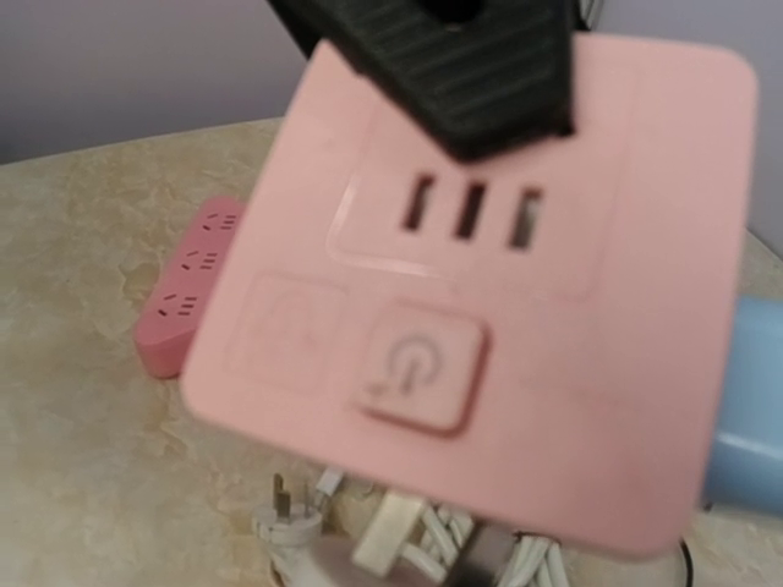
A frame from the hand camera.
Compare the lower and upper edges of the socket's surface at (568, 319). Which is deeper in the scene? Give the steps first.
Normal (right, down, forward): (-0.28, -0.31, -0.91)
Result: upper
